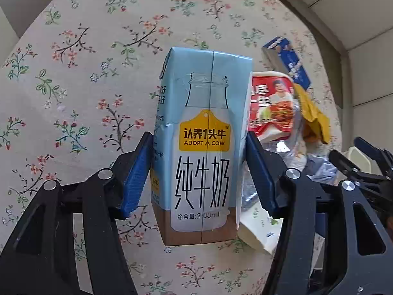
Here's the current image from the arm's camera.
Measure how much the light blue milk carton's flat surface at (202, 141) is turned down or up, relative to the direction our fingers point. 23 degrees up
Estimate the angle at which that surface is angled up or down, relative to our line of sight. 8 degrees down
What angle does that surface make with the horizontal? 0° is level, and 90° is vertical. 17 degrees
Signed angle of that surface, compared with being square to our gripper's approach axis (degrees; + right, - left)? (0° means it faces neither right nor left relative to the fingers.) 12
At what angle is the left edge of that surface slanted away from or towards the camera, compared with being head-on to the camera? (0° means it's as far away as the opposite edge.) 12 degrees towards the camera
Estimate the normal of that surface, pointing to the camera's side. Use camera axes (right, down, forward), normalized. [0.18, 0.17, -0.97]
